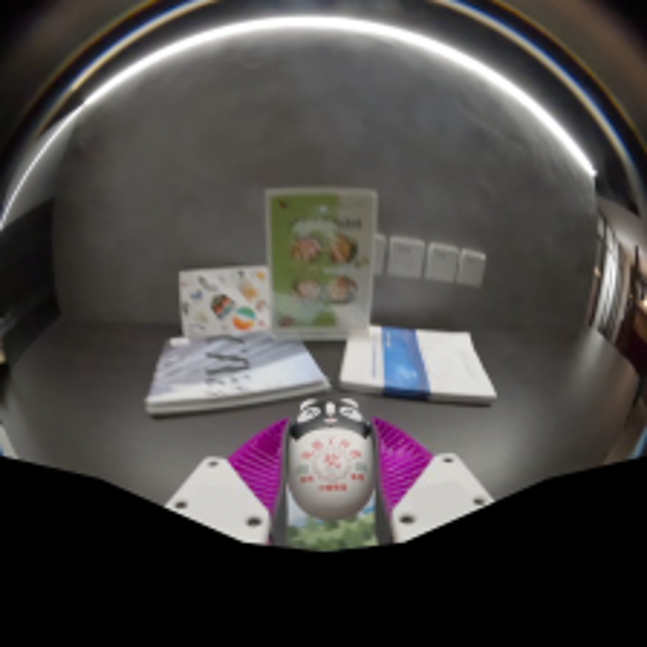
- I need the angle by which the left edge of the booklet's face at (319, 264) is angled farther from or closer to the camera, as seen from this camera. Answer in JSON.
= {"direction": "closer", "degrees": 2}
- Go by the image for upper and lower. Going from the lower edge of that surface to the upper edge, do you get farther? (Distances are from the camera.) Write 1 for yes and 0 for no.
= 0
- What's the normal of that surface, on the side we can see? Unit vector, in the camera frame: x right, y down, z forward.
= (0.05, 0.42, -0.91)
